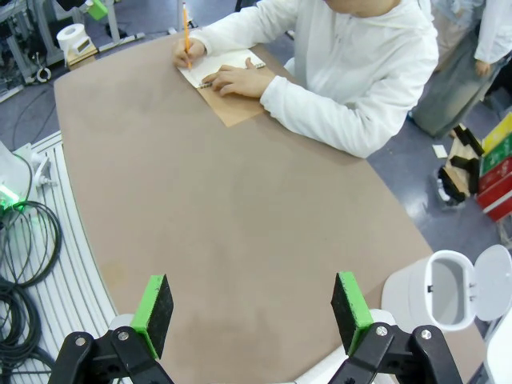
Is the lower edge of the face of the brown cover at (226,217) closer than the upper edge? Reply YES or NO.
YES
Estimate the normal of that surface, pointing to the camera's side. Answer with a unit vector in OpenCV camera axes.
(0.13, -0.46, -0.88)
